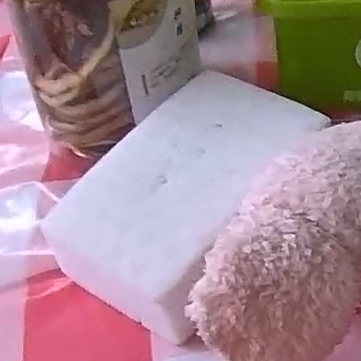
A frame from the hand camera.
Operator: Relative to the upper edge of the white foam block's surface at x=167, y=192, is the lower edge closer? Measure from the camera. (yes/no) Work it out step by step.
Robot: Normal (right, down, forward): (-0.20, -0.70, -0.68)
Result: Yes.
